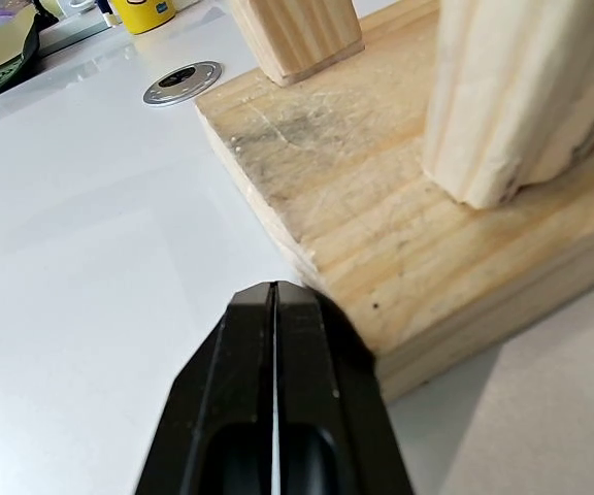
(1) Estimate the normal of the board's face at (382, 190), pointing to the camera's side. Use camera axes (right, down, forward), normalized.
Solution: (-0.18, -0.64, -0.75)
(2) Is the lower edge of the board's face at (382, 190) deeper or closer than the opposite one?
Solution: closer
